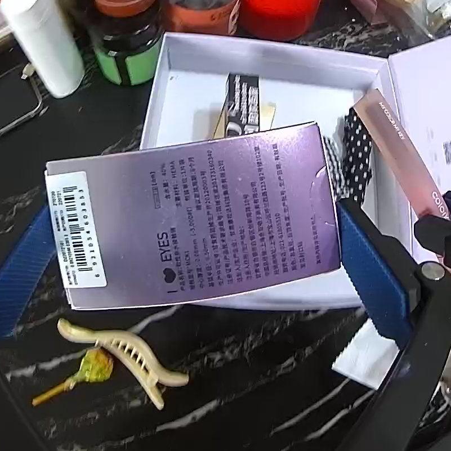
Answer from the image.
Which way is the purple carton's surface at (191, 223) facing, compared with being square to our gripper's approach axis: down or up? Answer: up
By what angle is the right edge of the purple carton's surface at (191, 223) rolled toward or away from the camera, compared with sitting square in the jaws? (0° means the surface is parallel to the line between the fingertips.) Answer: 1° away
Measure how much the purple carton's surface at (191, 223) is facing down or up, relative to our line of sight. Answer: 6° down
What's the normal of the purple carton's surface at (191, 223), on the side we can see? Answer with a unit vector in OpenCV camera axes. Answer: (0.12, 0.11, -0.99)
